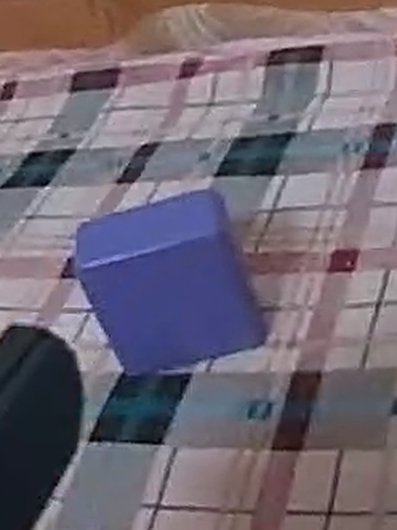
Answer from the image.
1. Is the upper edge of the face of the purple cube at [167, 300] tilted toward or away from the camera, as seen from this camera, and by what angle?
38° toward
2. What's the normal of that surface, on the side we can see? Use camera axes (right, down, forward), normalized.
[0.00, 0.59, -0.81]
